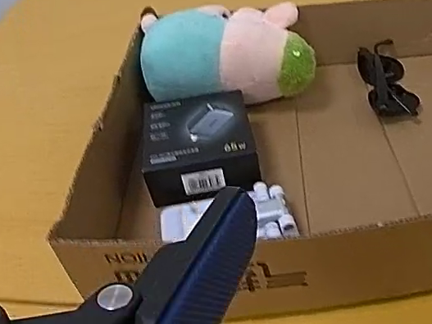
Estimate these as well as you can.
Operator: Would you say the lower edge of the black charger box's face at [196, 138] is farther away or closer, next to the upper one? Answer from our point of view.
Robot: closer
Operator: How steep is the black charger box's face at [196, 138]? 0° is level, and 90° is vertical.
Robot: 1 deg
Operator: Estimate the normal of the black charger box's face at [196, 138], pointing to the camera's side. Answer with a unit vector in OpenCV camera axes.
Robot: [-0.15, -0.74, -0.66]
